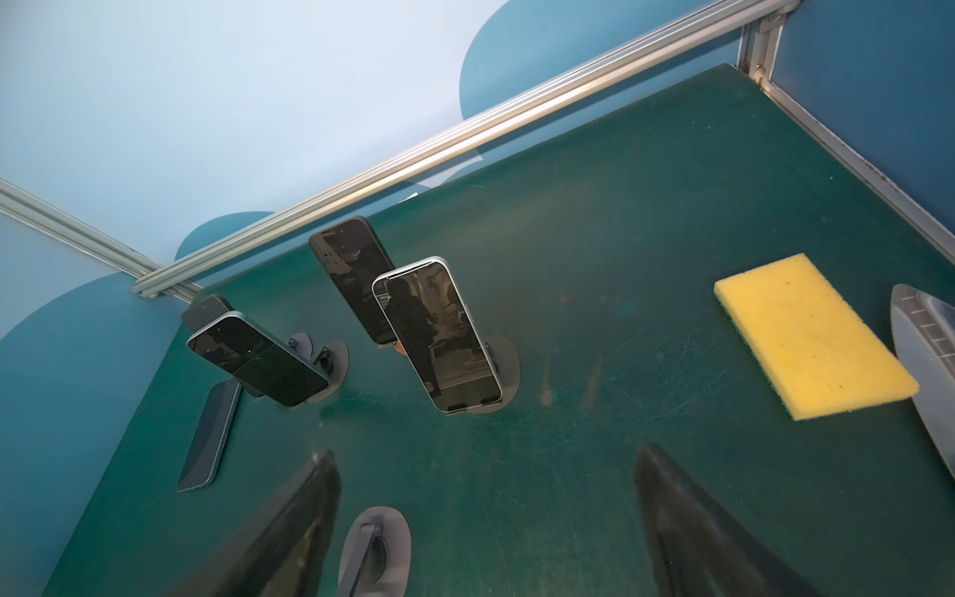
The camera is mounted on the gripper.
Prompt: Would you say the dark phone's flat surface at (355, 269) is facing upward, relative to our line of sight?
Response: no

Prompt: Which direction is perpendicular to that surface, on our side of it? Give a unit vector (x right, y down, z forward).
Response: x=-0.04, y=0.56, z=-0.83

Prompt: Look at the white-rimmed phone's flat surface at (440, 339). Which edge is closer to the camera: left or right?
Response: right

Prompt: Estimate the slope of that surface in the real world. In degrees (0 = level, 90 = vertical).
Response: 62 deg

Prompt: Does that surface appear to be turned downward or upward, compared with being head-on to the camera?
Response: down

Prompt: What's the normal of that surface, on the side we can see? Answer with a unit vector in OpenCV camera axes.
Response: x=-0.11, y=0.50, z=-0.86

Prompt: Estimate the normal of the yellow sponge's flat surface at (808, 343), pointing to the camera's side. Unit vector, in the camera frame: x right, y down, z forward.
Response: x=-0.44, y=-0.47, z=-0.77

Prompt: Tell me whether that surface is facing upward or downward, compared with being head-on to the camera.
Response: up

